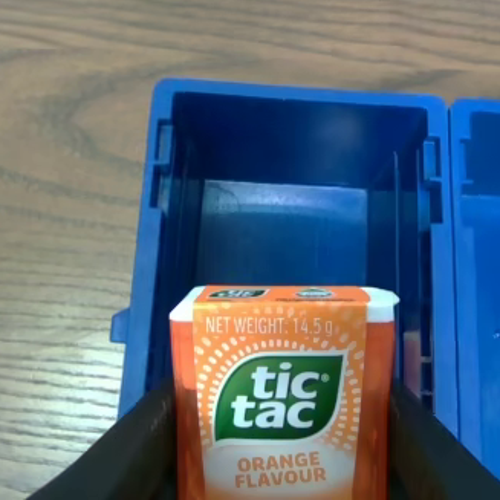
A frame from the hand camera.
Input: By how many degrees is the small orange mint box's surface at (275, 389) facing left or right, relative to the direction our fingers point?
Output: 4° right
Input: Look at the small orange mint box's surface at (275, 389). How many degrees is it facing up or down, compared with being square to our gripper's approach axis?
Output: 20° up
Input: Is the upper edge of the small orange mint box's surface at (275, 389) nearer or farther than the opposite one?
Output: nearer
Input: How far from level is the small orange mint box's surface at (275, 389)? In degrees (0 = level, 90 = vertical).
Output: 21°
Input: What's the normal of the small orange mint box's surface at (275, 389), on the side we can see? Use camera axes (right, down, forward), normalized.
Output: x=-0.05, y=0.16, z=-0.99
